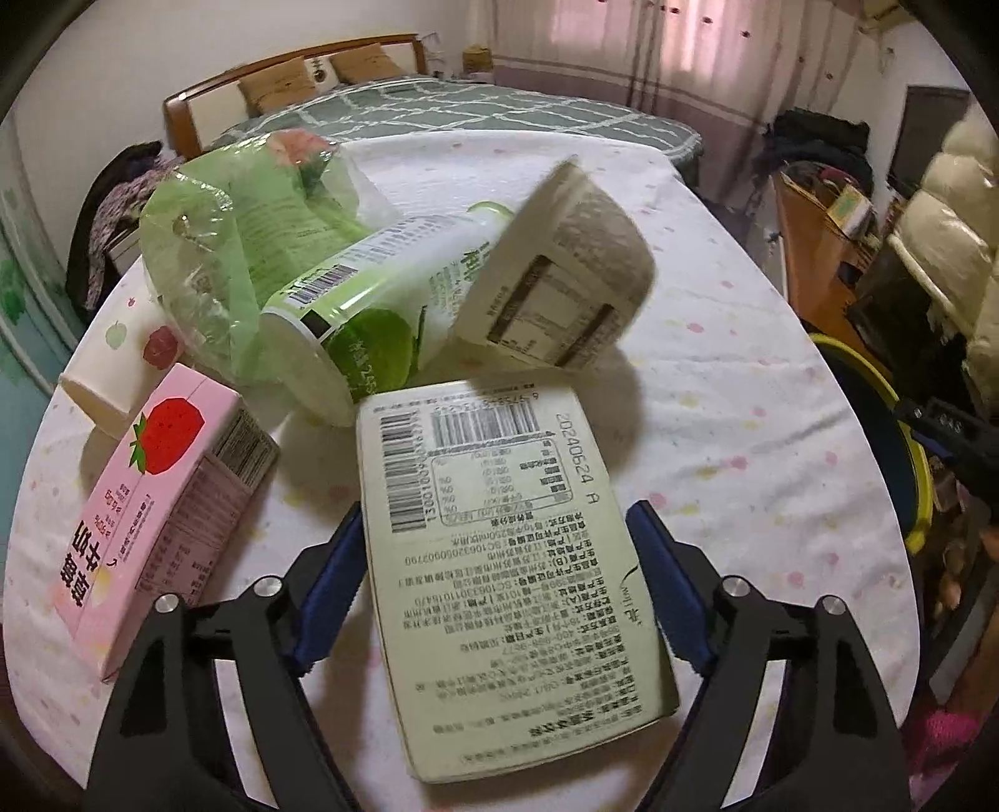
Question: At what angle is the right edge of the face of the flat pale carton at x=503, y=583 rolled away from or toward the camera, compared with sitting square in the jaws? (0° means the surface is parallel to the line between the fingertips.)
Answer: 3 deg away.

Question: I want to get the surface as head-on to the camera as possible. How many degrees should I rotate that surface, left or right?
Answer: Turn it 4 deg left.

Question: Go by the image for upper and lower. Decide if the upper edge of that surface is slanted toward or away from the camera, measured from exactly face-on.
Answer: Away.

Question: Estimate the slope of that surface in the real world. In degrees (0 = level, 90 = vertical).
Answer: 1 deg.

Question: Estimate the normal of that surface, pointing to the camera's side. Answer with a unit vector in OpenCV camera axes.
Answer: [0.07, -0.57, -0.82]

